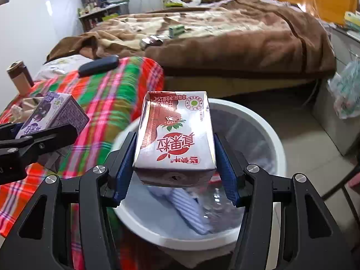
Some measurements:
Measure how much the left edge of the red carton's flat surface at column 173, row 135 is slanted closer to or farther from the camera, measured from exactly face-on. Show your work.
Normal (right, down, forward): (-0.03, -0.59, -0.81)
Result: Farther by 4 degrees.
